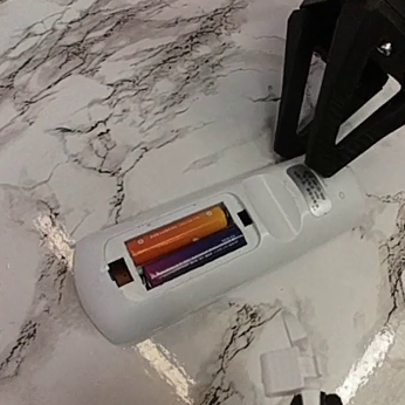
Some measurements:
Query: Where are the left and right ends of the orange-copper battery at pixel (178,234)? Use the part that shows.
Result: (130,255) and (225,214)
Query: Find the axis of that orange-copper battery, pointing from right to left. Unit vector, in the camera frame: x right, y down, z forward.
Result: (-0.89, 0.36, -0.26)
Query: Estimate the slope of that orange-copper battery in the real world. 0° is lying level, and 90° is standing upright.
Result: 3 deg
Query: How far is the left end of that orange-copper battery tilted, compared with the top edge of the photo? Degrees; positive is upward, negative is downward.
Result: -24
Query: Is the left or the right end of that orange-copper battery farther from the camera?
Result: right
